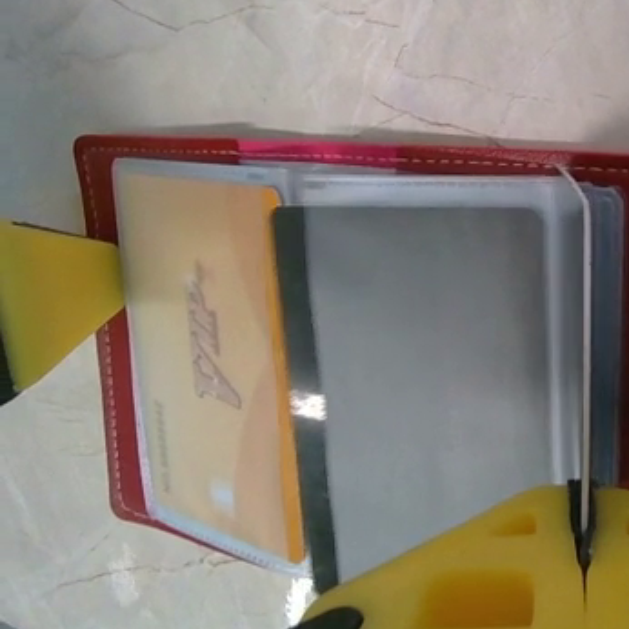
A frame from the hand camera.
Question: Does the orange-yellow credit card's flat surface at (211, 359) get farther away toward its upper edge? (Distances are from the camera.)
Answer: No.

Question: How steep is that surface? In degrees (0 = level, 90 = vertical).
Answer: 3 deg.

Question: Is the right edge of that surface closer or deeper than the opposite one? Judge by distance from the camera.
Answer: Closer.

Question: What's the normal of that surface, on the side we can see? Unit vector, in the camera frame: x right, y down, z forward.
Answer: [-0.72, 0.23, -0.65]

